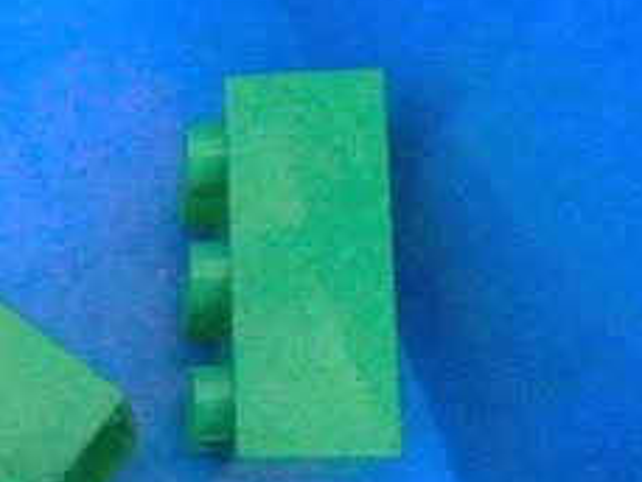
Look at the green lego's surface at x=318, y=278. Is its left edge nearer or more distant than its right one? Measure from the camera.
Nearer.
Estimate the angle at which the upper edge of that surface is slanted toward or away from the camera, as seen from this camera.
Away from the camera by 14 degrees.
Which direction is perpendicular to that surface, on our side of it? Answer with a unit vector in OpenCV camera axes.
(0.16, -0.27, -0.95)
